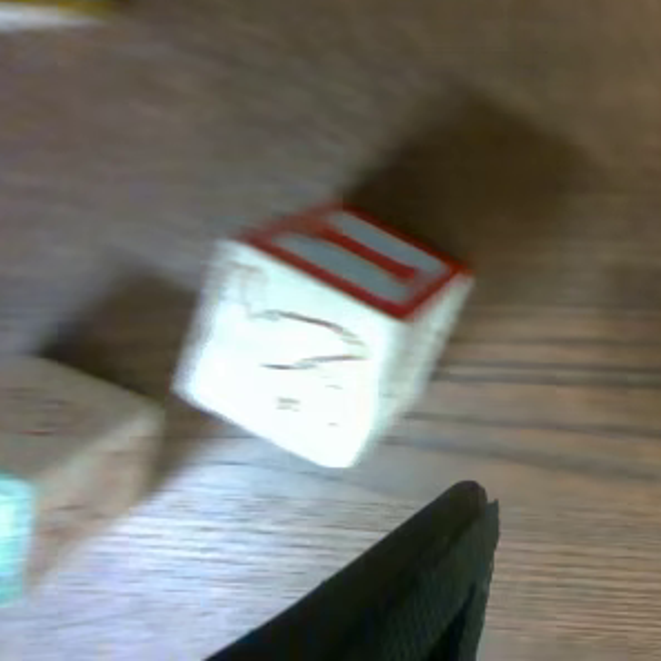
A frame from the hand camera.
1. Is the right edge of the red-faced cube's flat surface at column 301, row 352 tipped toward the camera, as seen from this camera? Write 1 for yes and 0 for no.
1
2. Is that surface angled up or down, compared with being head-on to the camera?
down
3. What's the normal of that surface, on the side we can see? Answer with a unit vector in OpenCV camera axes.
(-0.47, 0.36, -0.81)
